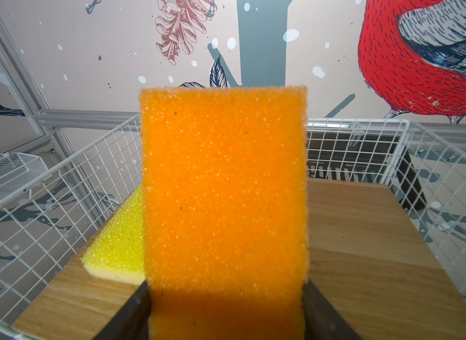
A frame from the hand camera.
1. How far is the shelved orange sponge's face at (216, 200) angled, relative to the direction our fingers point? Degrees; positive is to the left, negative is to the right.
1
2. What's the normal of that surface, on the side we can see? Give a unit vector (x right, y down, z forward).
[0.03, 0.04, -1.00]
